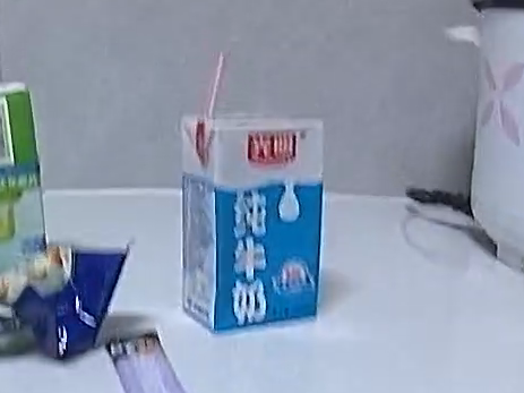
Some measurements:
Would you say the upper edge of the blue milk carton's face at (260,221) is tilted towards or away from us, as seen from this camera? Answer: Towards us
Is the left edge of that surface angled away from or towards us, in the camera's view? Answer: Towards us
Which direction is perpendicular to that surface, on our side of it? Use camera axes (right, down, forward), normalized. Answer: (0.48, 0.17, -0.86)
